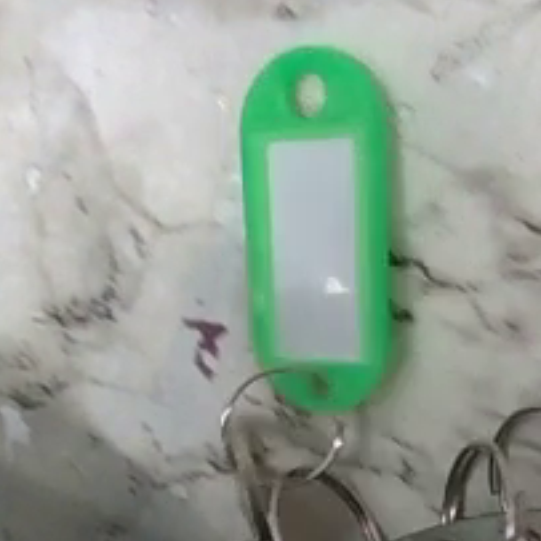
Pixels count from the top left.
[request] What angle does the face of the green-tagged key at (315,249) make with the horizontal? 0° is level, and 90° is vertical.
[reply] 2 degrees
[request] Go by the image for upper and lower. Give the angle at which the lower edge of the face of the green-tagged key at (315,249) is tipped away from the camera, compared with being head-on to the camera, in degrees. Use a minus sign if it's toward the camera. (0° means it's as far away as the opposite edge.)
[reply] 8
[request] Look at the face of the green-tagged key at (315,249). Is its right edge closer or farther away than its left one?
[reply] Closer
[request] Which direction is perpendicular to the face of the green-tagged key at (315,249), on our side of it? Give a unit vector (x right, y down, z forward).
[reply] (-0.51, 0.14, -0.85)
